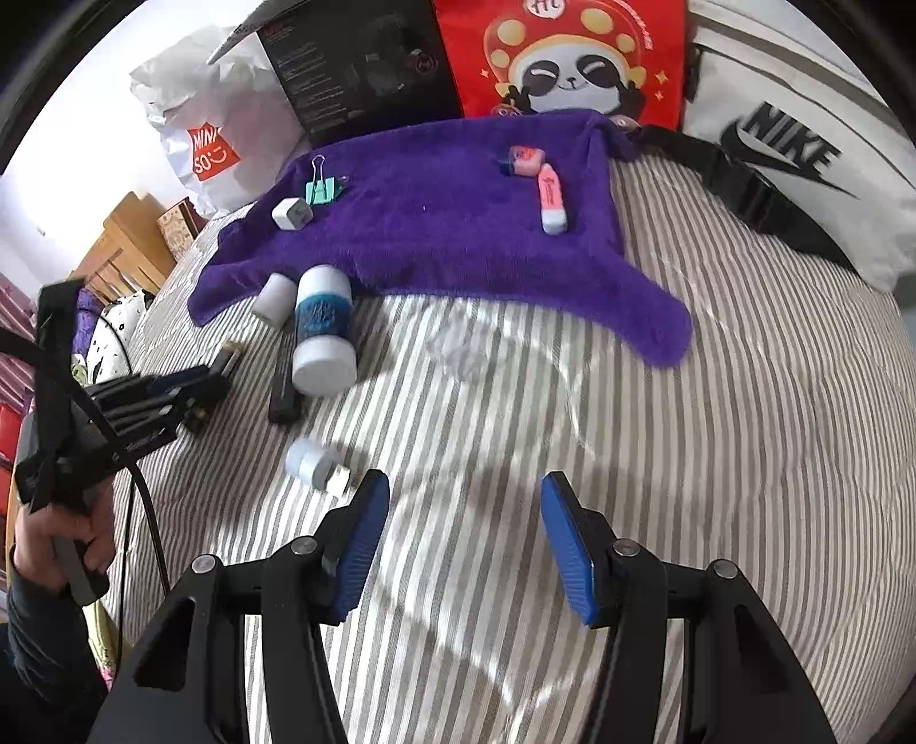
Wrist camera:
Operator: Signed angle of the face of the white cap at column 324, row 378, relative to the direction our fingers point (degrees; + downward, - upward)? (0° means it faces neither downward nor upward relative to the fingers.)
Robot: 43
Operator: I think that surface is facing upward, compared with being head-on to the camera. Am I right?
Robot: no
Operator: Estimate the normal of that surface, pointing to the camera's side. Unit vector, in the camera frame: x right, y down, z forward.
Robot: (0.25, 0.79, -0.56)
